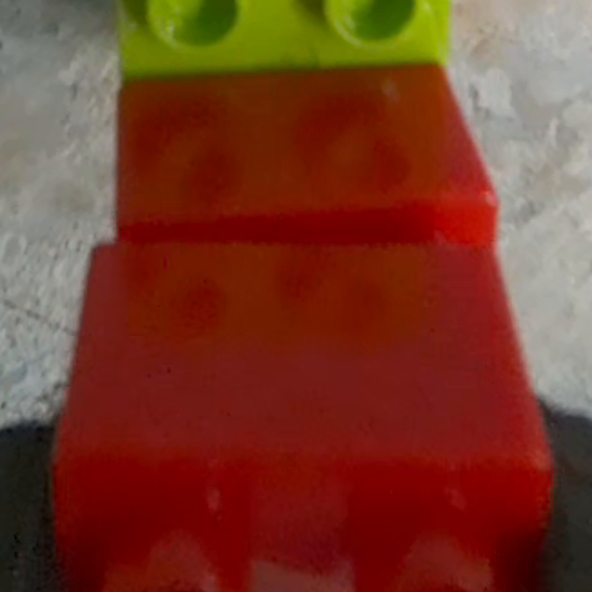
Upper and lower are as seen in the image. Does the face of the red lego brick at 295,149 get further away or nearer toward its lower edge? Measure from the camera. nearer
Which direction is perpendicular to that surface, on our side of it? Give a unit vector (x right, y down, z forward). [-0.01, -0.75, -0.66]
